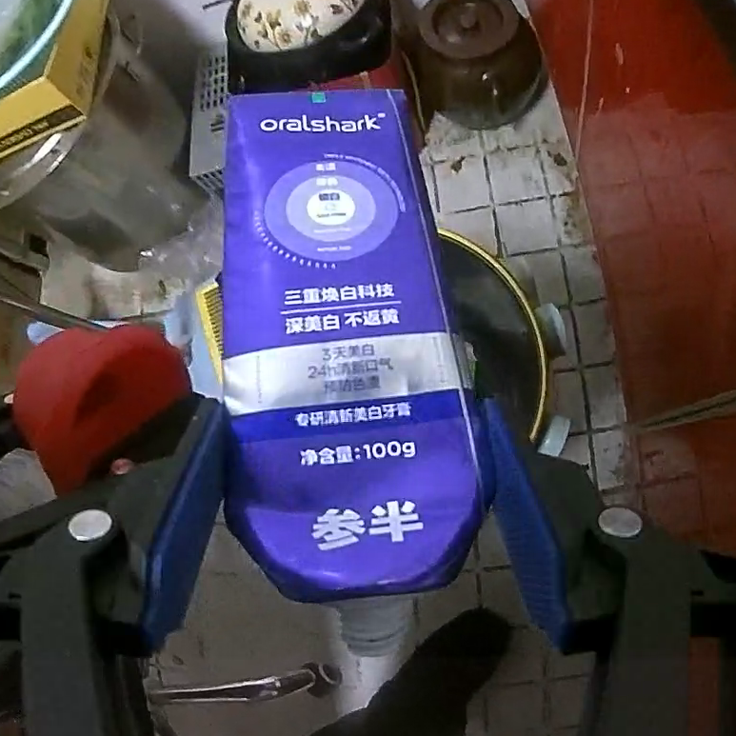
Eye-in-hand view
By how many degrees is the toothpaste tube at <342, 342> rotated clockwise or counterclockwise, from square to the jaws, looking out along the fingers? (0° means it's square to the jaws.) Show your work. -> Ends: upper <306, 81>; lower <381, 600>
Axis, lower to upper (right, down, forward): x=-0.15, y=-0.96, z=0.23
Fingers: x=-0.02, y=-0.41, z=0.91
Result: 11 deg counterclockwise
